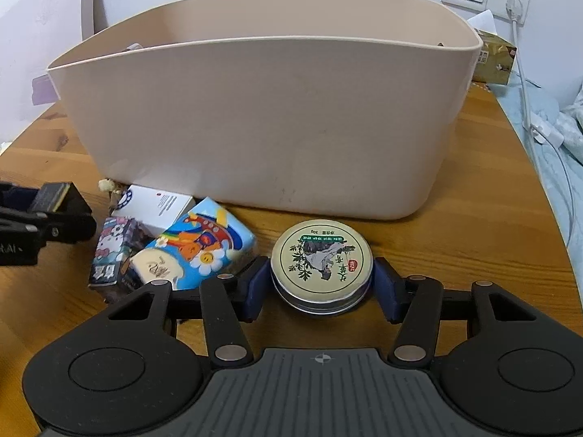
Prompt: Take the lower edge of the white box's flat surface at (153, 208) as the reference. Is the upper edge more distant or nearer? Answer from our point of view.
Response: More distant.

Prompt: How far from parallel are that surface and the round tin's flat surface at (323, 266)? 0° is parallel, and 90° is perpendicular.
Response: 2°.

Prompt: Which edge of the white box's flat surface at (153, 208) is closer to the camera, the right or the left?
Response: Right.

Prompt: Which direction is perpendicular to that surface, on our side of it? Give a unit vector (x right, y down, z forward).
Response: [-0.09, -0.64, -0.77]

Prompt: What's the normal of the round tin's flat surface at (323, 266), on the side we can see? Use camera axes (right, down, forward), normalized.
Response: [-0.11, -0.66, -0.74]

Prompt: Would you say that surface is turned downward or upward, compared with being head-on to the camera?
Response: Up.

